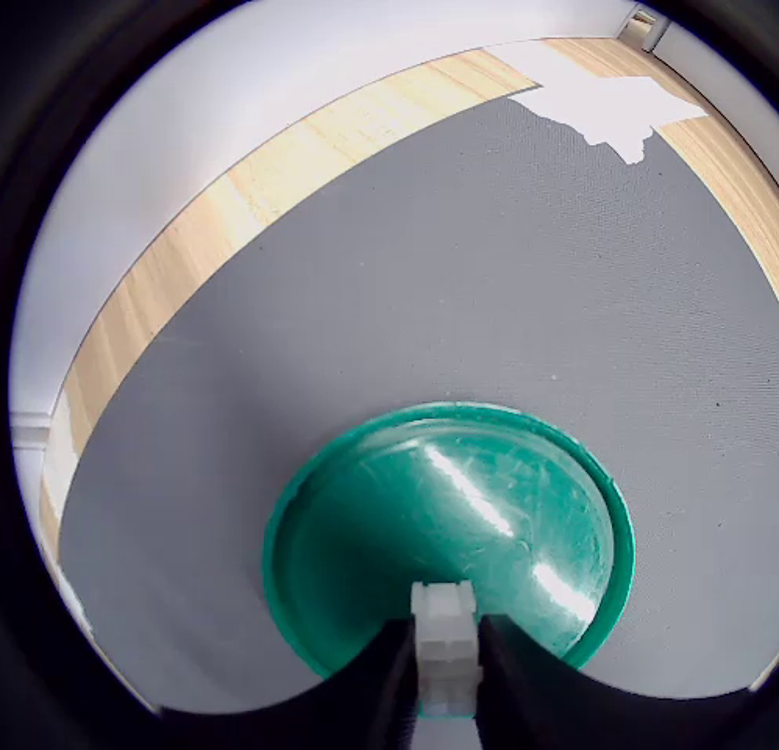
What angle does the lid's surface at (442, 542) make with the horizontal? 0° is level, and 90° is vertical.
1°
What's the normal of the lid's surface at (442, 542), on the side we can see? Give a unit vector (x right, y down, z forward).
x=-0.06, y=-0.10, z=-0.99
